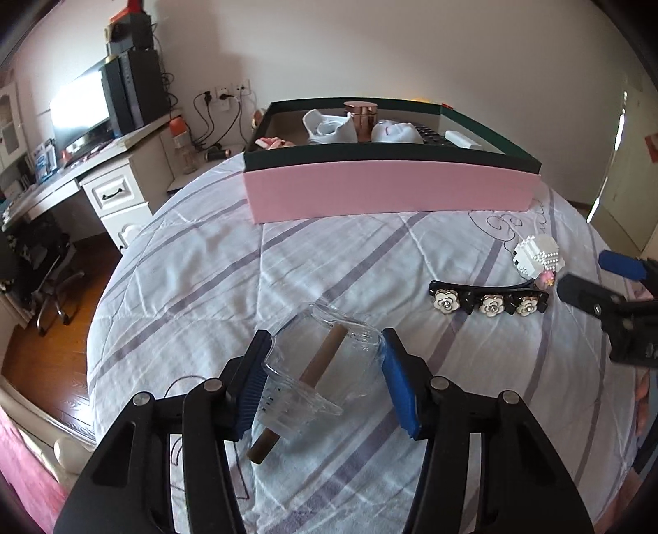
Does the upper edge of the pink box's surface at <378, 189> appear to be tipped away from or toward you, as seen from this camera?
Toward me
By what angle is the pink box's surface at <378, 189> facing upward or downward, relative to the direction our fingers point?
30 degrees downward
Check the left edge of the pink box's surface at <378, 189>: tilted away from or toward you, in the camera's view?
Toward me
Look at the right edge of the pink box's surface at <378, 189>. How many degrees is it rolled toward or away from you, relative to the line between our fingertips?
5 degrees away from me
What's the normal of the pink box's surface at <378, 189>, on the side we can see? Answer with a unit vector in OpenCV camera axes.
(0.11, 0.69, -0.71)
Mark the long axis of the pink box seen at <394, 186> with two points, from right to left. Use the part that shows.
<540, 194> and <246, 199>
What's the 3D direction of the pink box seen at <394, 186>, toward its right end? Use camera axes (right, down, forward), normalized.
(0.99, -0.10, 0.06)
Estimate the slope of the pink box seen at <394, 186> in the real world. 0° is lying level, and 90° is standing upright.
1 degree
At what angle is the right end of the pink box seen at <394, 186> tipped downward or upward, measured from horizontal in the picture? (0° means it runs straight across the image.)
1 degree upward
